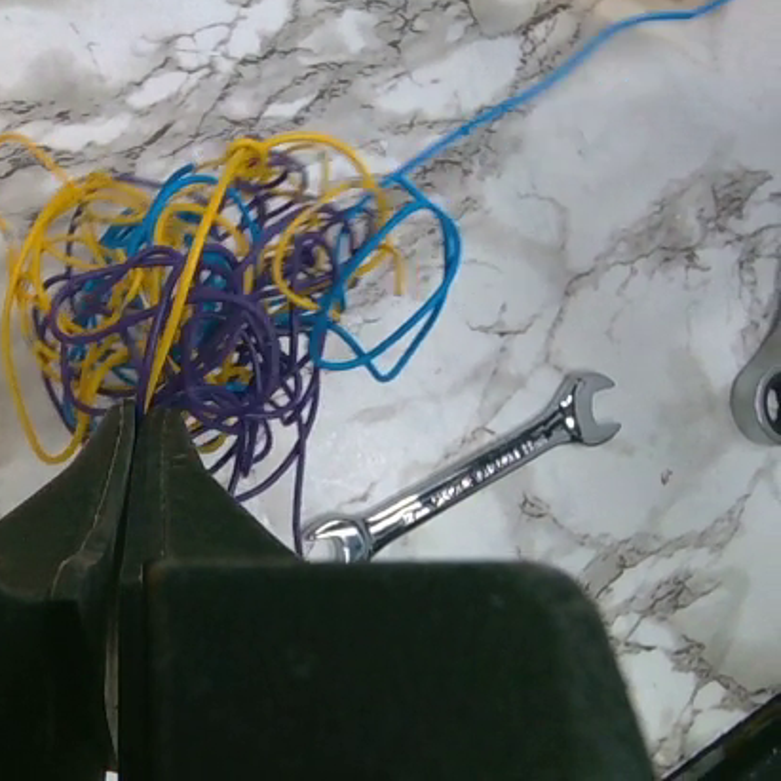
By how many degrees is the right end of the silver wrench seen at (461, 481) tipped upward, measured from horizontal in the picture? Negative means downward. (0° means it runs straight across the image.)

29

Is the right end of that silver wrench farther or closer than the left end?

Farther

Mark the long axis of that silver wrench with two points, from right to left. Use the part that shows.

(620, 392) and (314, 562)

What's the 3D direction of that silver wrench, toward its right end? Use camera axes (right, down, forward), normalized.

(0.78, -0.40, 0.47)

